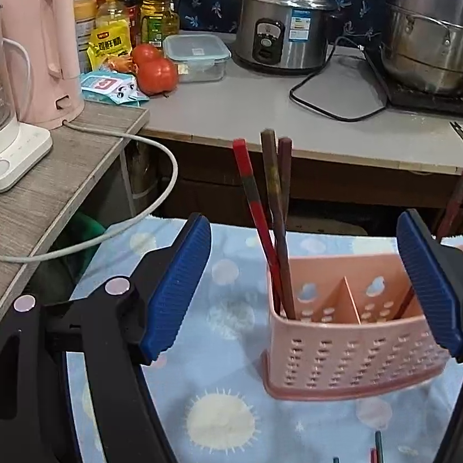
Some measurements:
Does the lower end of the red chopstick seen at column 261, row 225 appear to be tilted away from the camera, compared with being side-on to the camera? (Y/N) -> Y
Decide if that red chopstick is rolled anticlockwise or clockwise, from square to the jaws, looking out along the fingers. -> anticlockwise
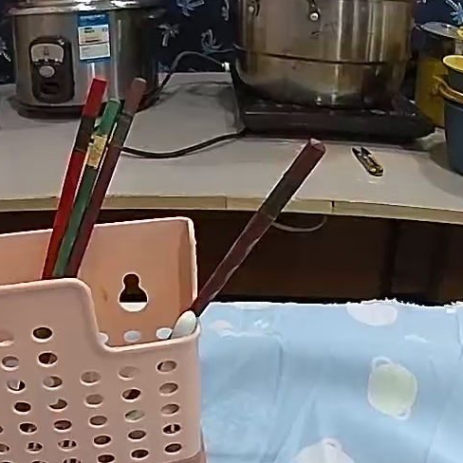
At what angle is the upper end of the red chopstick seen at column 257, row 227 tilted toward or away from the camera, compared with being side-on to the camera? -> 30 deg toward
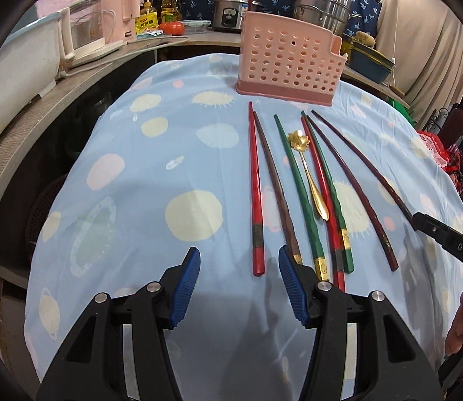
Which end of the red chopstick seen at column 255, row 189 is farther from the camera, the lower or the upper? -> upper
